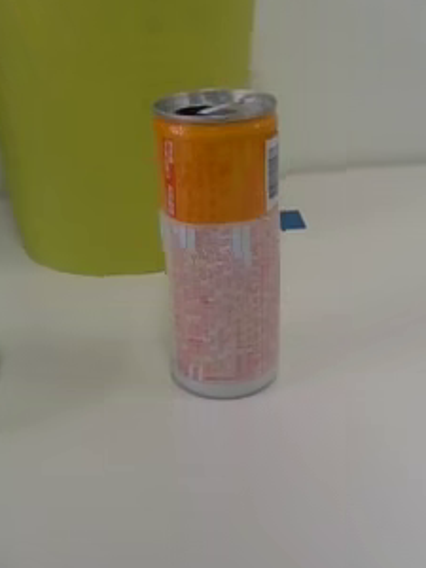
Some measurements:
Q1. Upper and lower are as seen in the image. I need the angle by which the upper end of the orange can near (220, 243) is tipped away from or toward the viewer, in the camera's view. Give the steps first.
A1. Ends: upper (207, 90); lower (233, 396)
Axis, lower to upper (right, down, forward): (-0.08, -0.88, -0.46)
Result: Toward the viewer by 26°.

